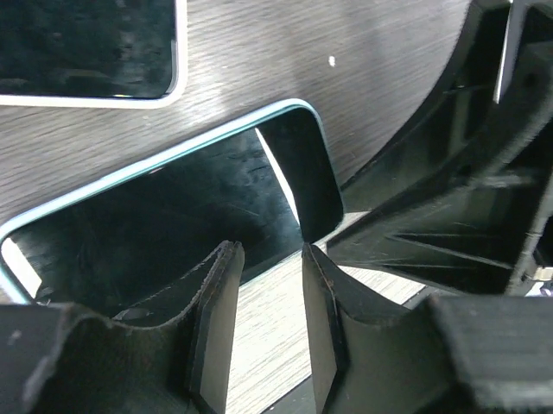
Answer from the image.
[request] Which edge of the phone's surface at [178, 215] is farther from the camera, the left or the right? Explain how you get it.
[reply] Normal (right, down, forward): [0.49, 0.22, -0.85]
Result: the right edge
